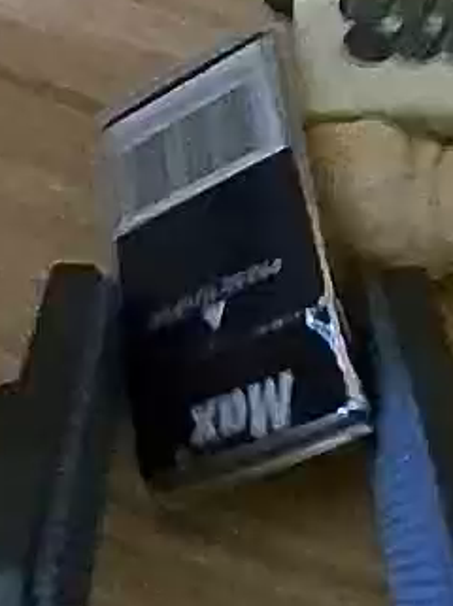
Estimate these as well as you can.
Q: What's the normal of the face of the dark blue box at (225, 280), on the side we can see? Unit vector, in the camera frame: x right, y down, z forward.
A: x=-0.54, y=-0.28, z=-0.79
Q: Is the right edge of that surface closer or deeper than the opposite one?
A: Closer.
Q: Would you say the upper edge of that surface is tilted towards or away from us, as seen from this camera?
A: Away.
